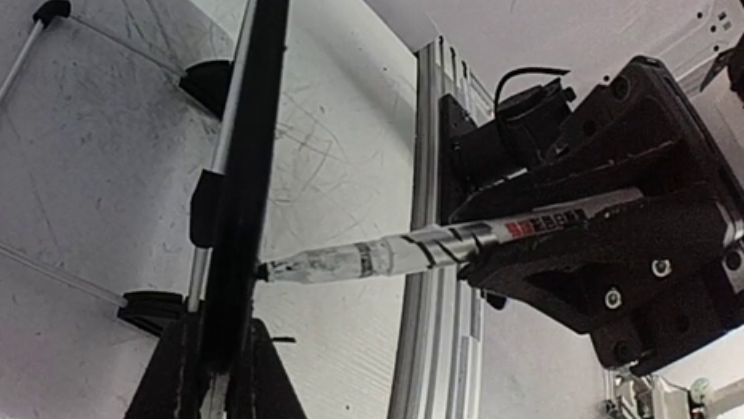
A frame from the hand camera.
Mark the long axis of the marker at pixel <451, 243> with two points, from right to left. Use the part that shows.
<640, 192> and <259, 276>
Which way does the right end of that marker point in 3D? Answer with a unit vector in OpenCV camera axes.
(0.94, -0.14, 0.32)
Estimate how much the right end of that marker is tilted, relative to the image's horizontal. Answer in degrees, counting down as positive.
-12
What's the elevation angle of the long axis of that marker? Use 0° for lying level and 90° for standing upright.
37 deg.
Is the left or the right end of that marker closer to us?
The left end.
